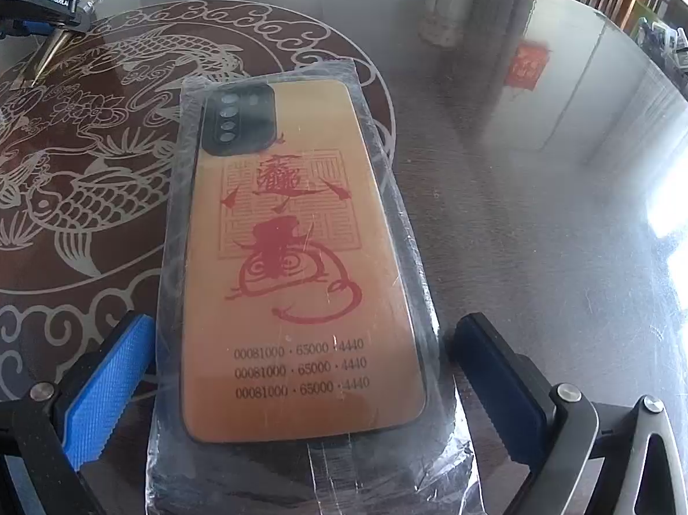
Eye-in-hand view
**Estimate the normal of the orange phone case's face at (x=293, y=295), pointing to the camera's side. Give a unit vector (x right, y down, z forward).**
(0.08, -0.46, -0.88)

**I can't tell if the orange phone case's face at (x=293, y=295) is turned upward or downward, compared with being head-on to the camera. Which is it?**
up

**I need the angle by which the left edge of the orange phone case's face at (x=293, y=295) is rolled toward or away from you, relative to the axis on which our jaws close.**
away by 1°

